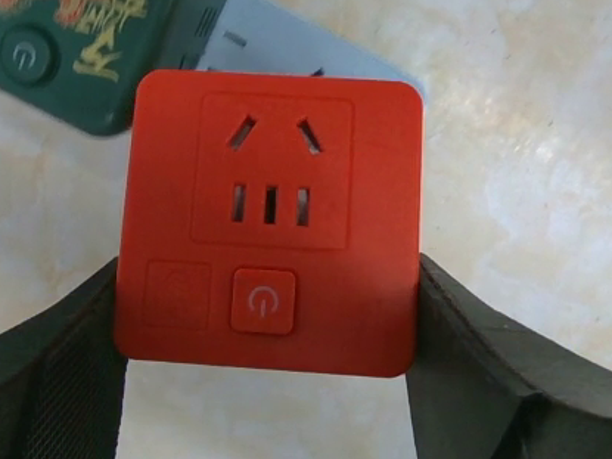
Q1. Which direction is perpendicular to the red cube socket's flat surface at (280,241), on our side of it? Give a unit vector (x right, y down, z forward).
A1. [0.03, -0.11, -0.99]

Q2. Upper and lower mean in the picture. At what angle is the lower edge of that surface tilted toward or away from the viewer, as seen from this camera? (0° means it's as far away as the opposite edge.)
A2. toward by 5 degrees

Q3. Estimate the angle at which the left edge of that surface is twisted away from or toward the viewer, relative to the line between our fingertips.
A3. away by 1 degree

